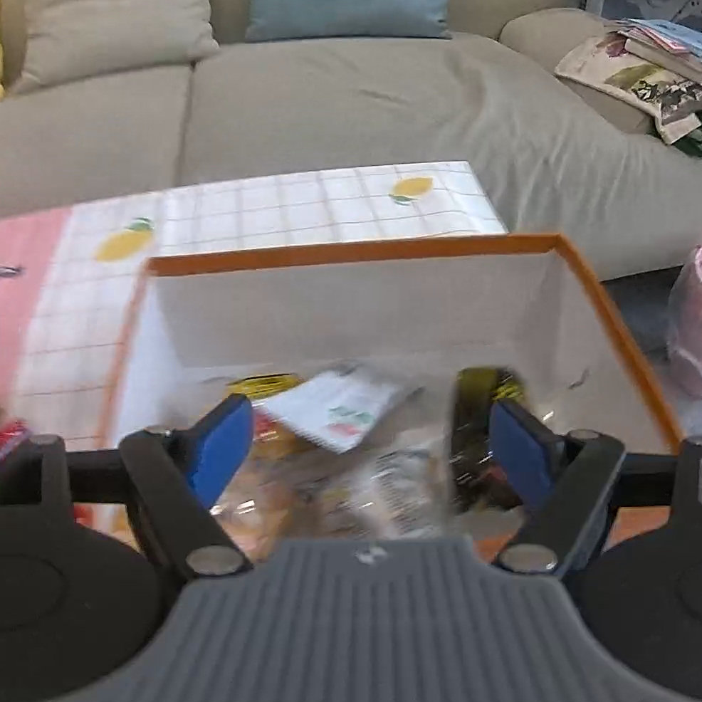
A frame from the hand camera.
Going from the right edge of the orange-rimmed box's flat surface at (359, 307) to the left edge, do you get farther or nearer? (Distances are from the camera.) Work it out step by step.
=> Normal (right, down, forward): x=0.10, y=0.74, z=-0.66
Result: nearer
